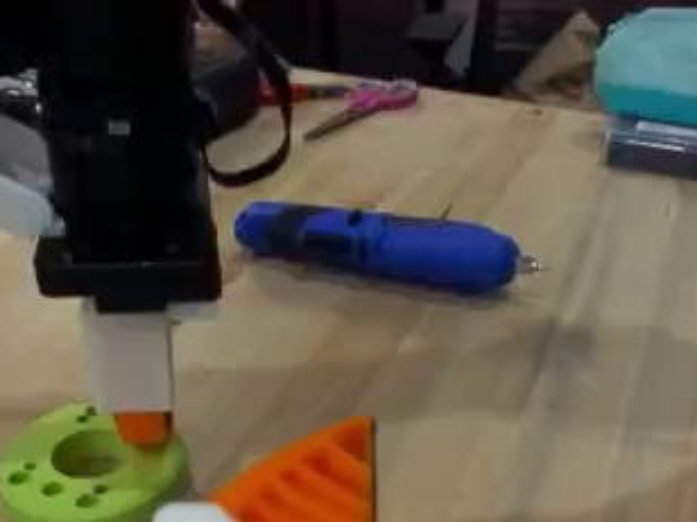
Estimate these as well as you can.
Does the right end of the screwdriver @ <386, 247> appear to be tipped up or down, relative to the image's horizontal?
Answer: Down.
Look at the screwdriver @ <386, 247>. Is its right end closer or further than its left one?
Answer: Closer.
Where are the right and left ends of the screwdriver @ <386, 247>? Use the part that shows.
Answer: <536, 270> and <236, 222>
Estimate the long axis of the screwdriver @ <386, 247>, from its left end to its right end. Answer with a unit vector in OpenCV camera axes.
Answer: (0.93, 0.15, -0.33)
